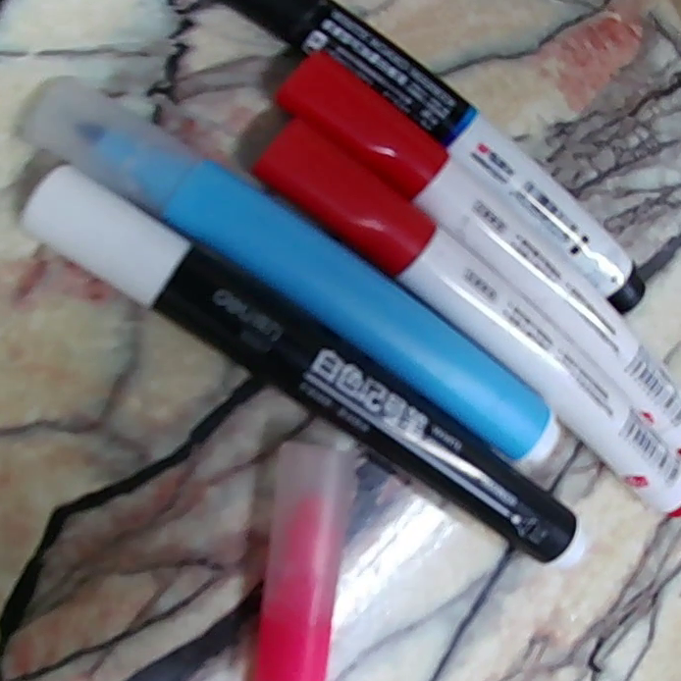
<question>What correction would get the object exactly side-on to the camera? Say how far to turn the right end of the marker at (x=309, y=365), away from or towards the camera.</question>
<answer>turn it 15° towards the camera</answer>
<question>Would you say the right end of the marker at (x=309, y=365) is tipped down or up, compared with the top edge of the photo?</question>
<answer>down</answer>
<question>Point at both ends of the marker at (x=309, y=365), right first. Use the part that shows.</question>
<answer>(x=583, y=553) and (x=33, y=191)</answer>
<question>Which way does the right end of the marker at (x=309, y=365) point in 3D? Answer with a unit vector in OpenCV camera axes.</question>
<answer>x=0.80, y=0.55, z=0.22</answer>
